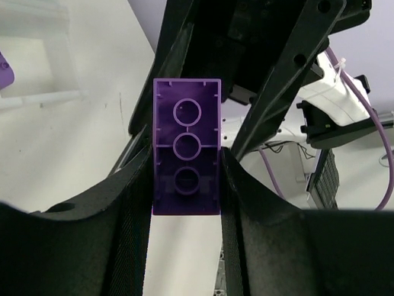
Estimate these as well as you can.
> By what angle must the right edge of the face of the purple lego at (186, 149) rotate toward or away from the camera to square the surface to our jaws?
Turn it toward the camera by 1°.
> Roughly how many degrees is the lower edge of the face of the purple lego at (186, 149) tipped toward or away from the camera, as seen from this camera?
Away by 3°.
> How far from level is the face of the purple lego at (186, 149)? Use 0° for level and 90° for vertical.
66°.
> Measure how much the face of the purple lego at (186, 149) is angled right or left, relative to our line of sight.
Left by 2°.
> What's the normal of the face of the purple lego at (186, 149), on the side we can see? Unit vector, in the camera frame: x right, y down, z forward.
x=0.00, y=0.05, z=-1.00
